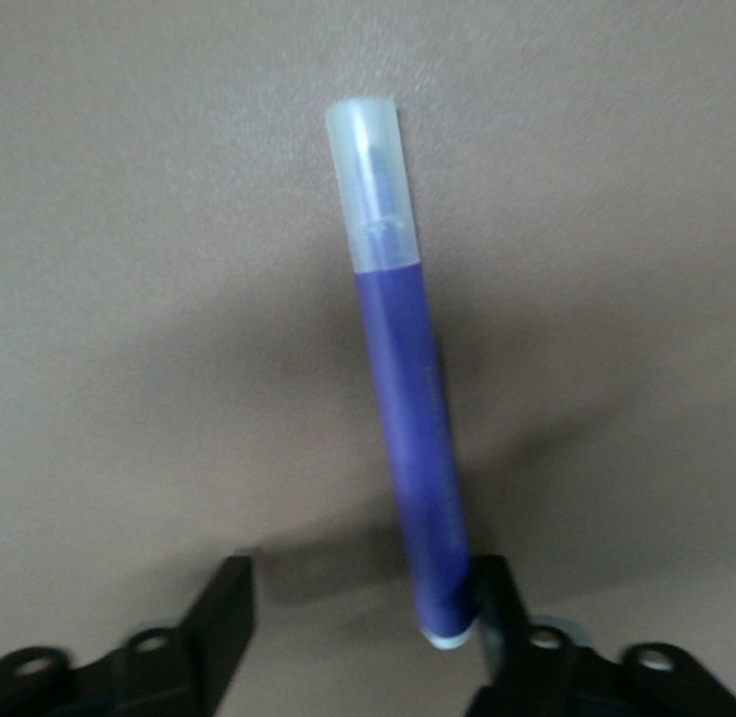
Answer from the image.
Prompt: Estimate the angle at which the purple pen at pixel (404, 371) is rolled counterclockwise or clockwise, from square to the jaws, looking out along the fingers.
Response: 9 deg counterclockwise

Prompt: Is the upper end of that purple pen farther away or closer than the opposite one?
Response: closer

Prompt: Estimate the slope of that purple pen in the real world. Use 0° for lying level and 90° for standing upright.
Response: 3 deg

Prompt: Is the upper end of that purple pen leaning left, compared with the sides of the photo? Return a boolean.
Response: true

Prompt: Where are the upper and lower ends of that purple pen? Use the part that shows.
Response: (354, 98) and (455, 647)

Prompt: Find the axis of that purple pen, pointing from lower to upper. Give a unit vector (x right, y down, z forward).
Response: x=-0.19, y=-0.96, z=-0.19

